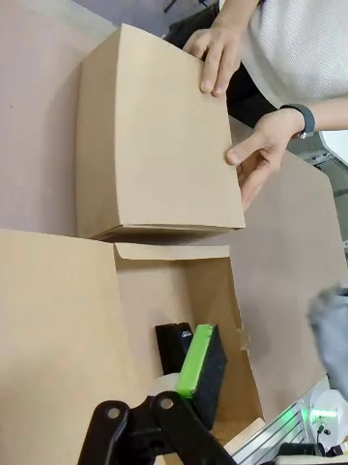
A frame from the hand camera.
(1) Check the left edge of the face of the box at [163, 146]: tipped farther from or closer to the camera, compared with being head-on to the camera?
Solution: closer
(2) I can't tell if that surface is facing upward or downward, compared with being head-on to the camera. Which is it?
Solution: up
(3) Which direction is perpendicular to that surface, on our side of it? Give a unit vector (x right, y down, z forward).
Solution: x=0.70, y=-0.21, z=-0.68
